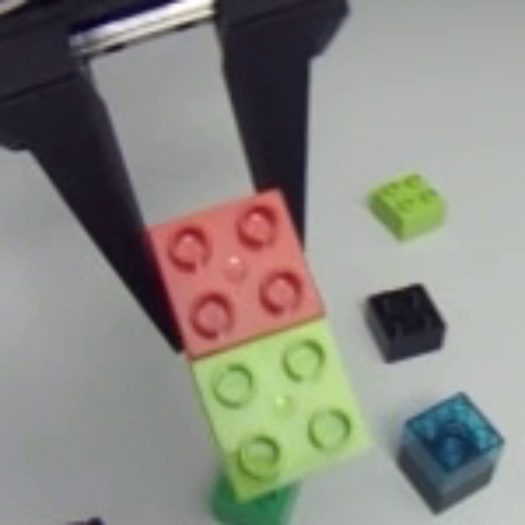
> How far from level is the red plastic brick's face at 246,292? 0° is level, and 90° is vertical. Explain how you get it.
Normal (right, down, forward): [0.05, -0.34, -0.94]
Up: [-0.05, -0.70, -0.71]
Result: 25°
